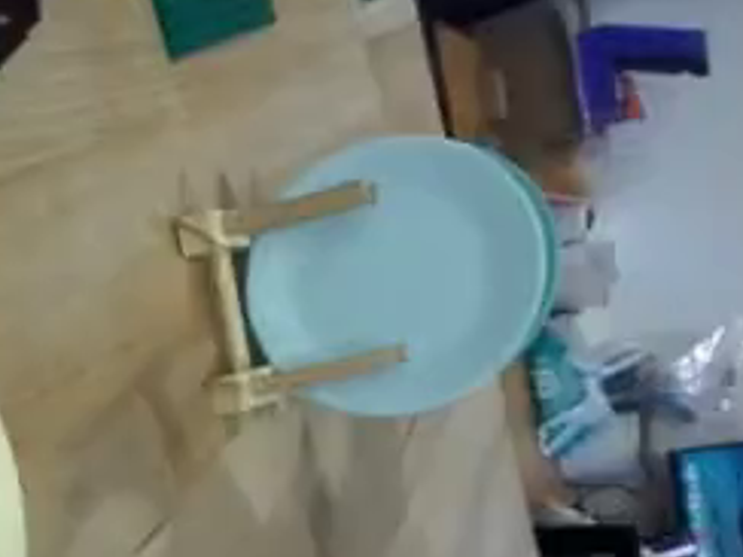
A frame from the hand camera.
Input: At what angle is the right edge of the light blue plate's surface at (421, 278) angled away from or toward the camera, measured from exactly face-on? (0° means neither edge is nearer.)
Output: 4 degrees toward.
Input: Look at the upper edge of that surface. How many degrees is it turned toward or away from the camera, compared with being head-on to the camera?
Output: 2 degrees away.
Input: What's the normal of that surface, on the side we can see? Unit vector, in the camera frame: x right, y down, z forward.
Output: (-0.10, -0.04, -0.99)
